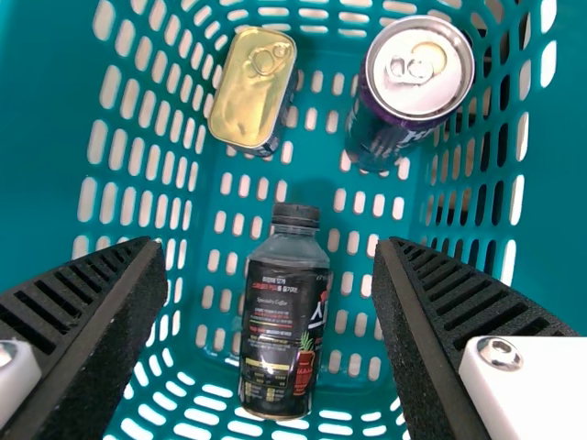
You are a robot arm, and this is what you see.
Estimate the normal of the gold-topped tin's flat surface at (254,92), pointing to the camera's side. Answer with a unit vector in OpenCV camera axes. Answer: [-0.07, -0.05, -1.00]
